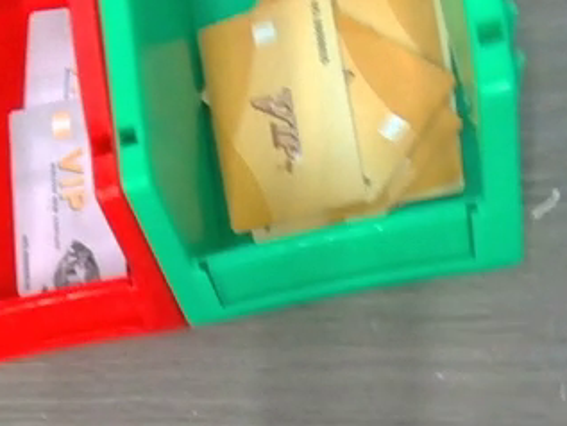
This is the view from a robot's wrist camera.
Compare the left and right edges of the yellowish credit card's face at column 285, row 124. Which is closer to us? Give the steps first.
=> Normal (right, down, forward): [-0.23, -0.23, -0.95]
Result: Right
